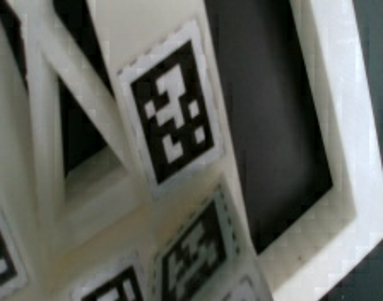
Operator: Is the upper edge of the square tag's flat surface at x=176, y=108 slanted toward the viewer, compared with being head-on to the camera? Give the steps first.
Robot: Normal (right, down, forward): [0.07, 0.31, -0.95]
Result: Yes.
